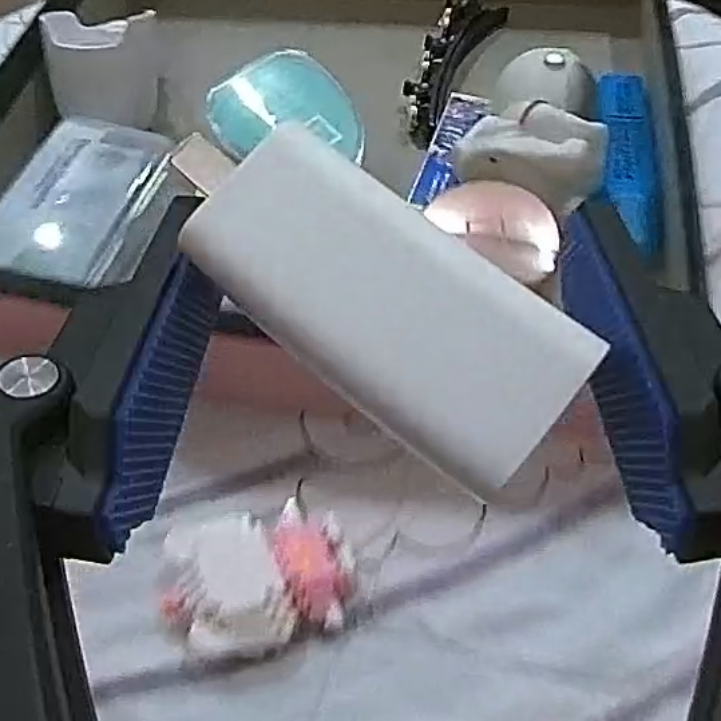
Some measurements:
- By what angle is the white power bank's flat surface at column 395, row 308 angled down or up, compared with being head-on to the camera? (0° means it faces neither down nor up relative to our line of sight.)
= Up by 8°.
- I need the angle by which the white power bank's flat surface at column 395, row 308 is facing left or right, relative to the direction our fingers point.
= Left by 9°.
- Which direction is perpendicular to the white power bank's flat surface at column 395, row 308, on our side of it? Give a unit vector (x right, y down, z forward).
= x=-0.15, y=-0.07, z=-0.99
